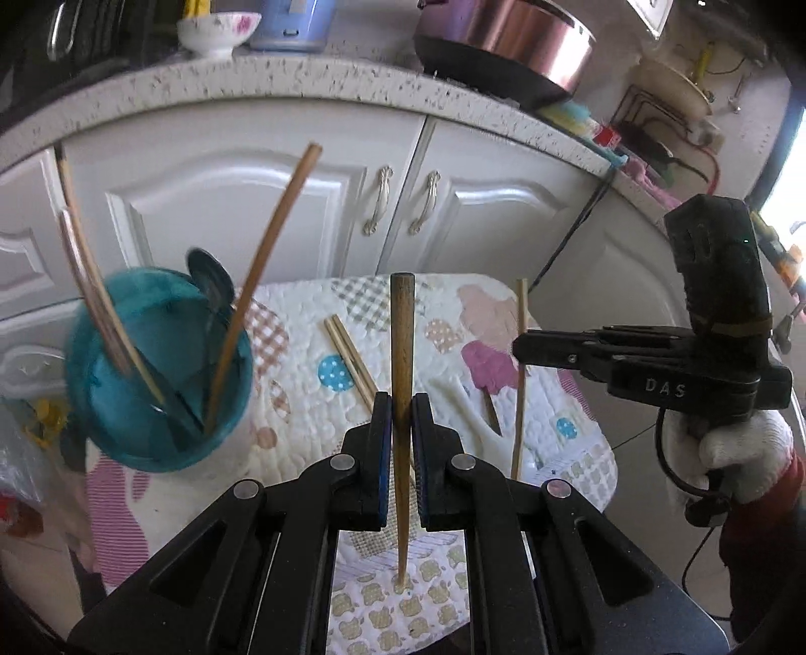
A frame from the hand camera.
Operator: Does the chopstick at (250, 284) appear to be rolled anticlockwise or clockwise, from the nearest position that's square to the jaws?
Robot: clockwise
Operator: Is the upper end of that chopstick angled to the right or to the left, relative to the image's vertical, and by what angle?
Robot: 21° to the right
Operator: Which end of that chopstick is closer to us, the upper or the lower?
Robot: the upper end
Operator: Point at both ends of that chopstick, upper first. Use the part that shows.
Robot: (318, 144) and (207, 434)
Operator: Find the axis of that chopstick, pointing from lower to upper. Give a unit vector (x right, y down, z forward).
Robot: (0.45, -0.88, -0.16)
